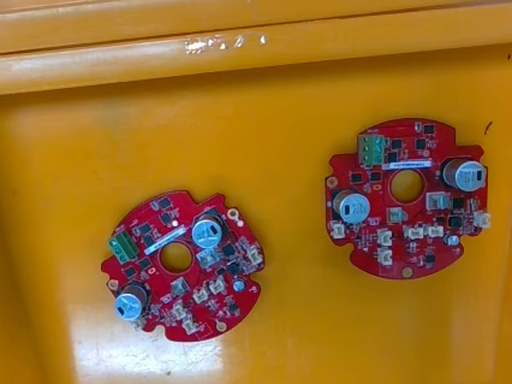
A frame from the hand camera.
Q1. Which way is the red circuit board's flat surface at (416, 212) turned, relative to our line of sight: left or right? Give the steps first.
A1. Normal (right, down, forward): [0.09, 0.15, -0.98]
Result: Right.

